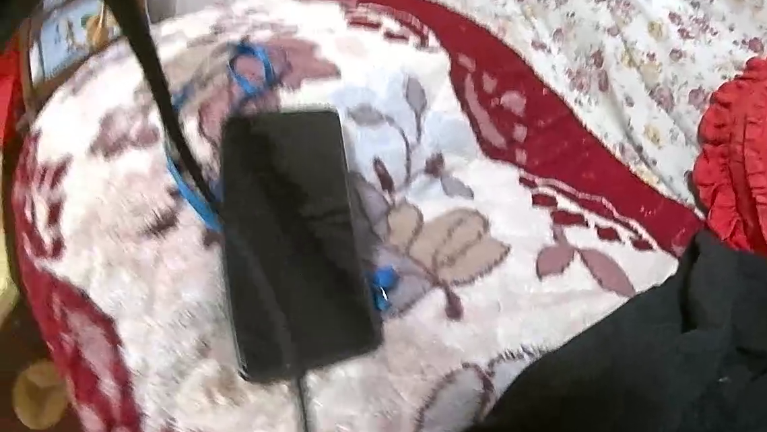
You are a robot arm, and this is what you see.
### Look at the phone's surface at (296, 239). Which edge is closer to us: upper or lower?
lower

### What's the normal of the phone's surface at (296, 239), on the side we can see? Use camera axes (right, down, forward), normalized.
[0.29, -0.50, -0.82]

